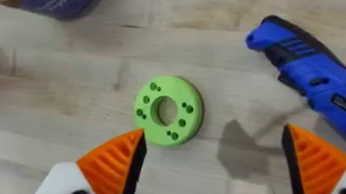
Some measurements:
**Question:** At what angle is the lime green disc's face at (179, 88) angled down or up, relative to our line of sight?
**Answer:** 7 degrees up

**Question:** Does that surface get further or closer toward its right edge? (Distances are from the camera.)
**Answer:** closer

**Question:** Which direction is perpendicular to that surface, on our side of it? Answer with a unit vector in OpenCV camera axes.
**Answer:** [-0.44, -0.09, -0.90]

